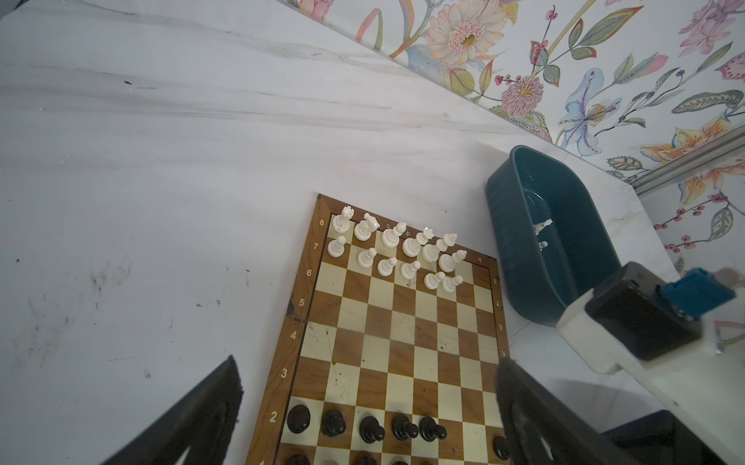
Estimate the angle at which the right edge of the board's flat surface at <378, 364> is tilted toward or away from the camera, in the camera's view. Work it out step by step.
Normal (right, down, forward): [0.40, -0.43, -0.81]
Result: Away from the camera by 25 degrees
